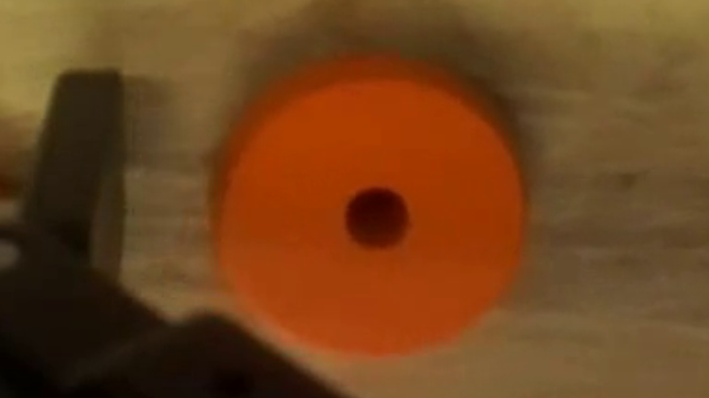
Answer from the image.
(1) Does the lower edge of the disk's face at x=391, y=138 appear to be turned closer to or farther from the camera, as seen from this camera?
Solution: farther from the camera
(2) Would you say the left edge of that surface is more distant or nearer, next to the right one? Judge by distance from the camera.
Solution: nearer
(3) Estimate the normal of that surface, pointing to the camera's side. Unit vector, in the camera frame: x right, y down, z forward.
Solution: x=0.11, y=0.39, z=-0.92
